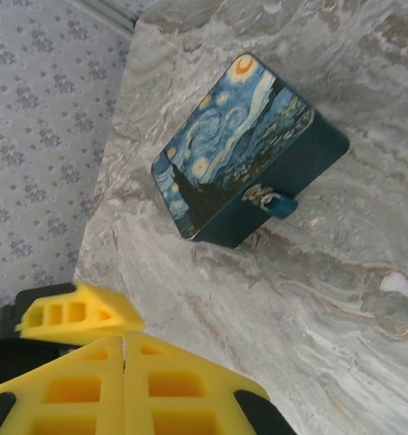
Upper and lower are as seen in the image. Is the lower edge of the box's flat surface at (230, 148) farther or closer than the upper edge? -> closer
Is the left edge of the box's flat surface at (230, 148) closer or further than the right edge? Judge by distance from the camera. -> further
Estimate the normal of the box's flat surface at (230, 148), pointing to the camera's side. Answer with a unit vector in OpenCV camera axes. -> [-0.65, -0.20, -0.73]
